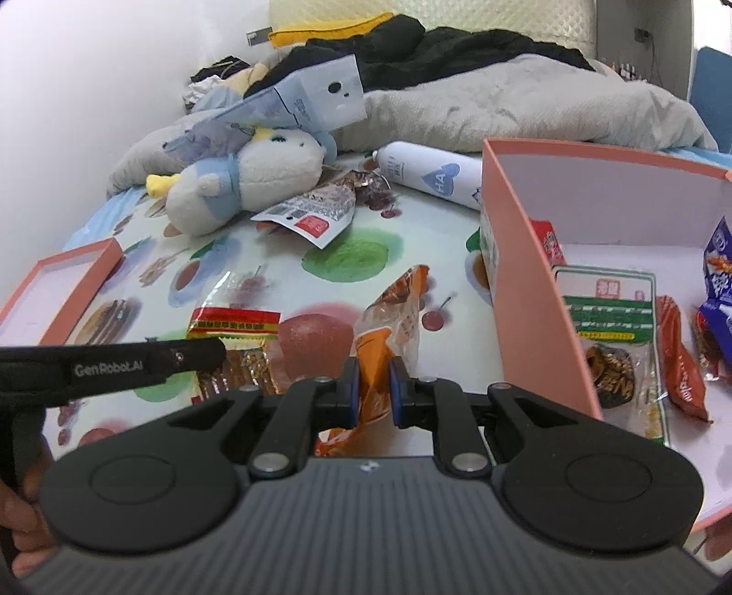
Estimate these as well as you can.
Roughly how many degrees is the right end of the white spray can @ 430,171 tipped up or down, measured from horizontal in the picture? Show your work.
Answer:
Ends: right 487,188; left 373,156
Result: down by 16°
